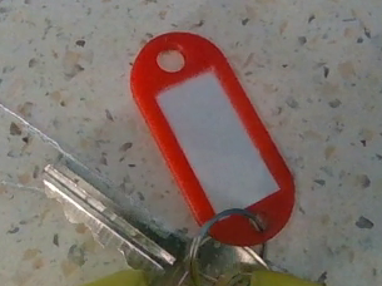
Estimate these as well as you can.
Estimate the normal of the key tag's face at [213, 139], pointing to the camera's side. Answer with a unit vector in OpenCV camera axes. x=0.12, y=-0.23, z=-0.97
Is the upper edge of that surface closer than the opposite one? no
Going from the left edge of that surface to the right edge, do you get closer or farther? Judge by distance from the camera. farther
